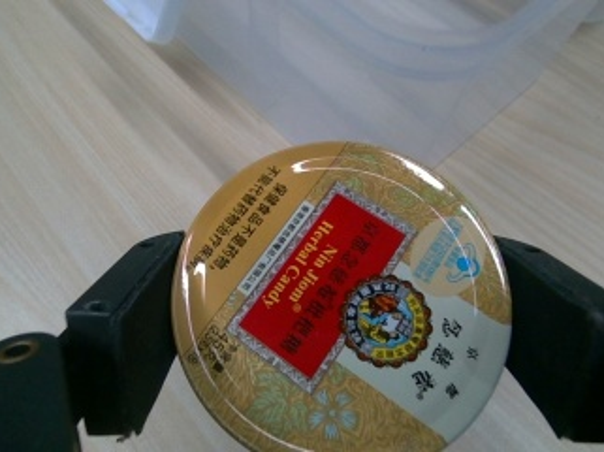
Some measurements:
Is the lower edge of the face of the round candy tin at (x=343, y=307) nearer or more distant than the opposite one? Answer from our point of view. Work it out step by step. Normal (right, down, forward): [-0.01, -0.35, -0.94]
Result: Nearer
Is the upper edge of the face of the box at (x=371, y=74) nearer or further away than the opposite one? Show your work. Normal (right, down, forward): [0.06, -0.43, -0.90]
Result: Further away
